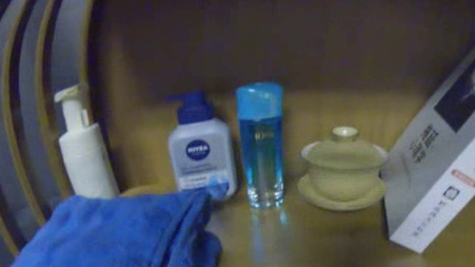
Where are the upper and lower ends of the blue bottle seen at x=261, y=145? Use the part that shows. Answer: x=259, y=82 and x=266, y=208
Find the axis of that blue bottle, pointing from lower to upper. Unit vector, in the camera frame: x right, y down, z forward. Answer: x=-0.11, y=-0.93, z=-0.36
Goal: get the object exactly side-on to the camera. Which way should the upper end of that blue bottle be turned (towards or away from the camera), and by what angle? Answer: Turn it 25 degrees away from the camera
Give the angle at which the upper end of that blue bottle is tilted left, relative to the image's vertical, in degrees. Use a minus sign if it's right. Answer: 3
